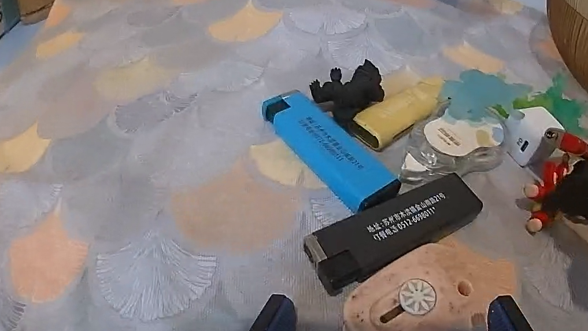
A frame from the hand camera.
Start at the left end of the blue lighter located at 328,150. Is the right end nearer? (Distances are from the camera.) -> yes
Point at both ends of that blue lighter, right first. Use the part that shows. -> 386,205 and 270,95
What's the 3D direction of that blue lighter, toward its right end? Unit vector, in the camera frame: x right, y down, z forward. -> (0.59, 0.61, -0.53)
